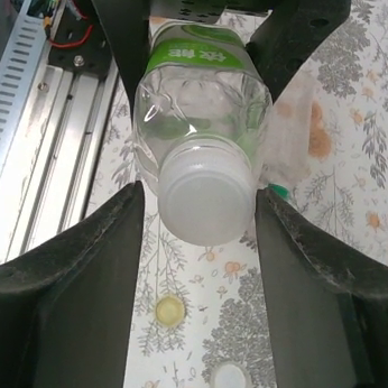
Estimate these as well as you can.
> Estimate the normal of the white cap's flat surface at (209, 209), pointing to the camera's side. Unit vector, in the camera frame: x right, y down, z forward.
x=0.03, y=0.55, z=-0.84
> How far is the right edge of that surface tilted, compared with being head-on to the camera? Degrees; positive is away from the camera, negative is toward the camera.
4
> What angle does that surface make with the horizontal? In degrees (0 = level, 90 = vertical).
49°
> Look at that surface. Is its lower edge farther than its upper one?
yes
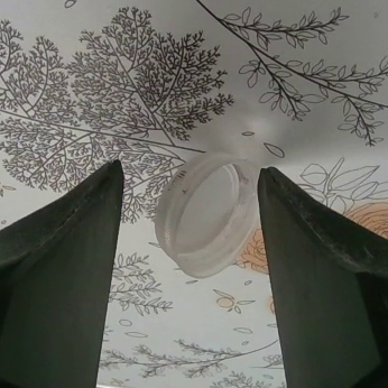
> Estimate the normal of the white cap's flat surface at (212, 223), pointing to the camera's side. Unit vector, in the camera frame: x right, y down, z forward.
x=0.27, y=0.51, z=-0.82
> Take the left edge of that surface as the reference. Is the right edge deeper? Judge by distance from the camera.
yes
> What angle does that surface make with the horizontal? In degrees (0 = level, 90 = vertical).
25°
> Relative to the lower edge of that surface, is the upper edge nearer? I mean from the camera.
yes
